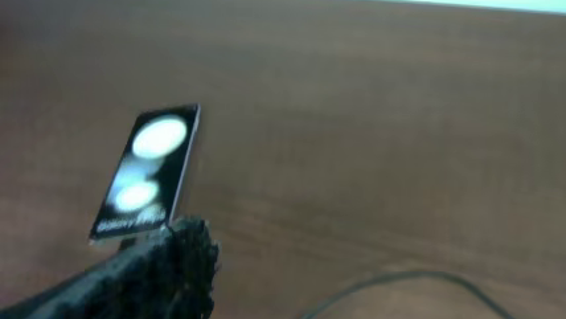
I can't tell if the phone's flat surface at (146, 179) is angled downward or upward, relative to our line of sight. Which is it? upward
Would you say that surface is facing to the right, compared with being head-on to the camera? no
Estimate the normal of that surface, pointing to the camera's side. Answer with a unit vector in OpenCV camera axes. x=-0.27, y=-0.62, z=-0.74
